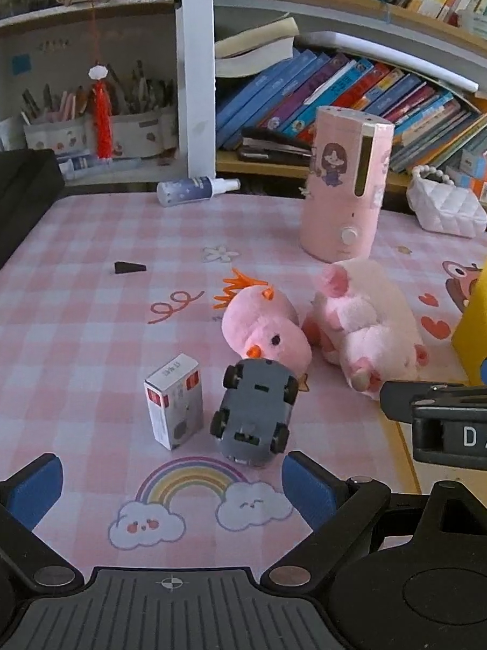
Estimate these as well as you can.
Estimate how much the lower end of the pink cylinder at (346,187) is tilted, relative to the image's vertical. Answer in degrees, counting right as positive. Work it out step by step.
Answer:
Ends: lower (331,263); upper (358,111)
Result: -10
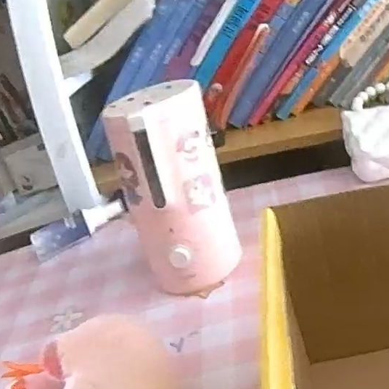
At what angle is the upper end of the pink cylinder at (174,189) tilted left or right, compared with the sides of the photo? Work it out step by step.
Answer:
Ends: upper (149,87); lower (206,290)
Result: left by 16 deg
